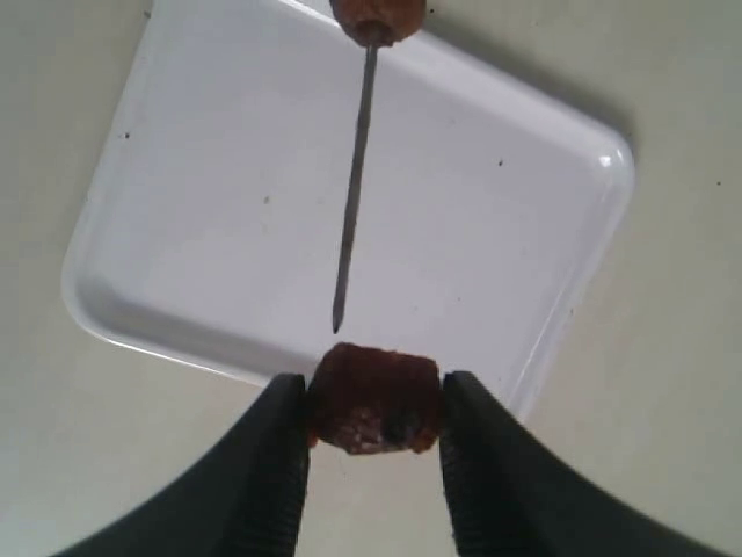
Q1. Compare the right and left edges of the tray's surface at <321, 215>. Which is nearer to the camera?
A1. Left.

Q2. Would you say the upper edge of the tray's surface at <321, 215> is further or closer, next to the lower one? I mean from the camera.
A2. Closer.

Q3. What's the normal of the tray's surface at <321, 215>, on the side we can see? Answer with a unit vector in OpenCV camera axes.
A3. x=0.22, y=0.25, z=-0.94

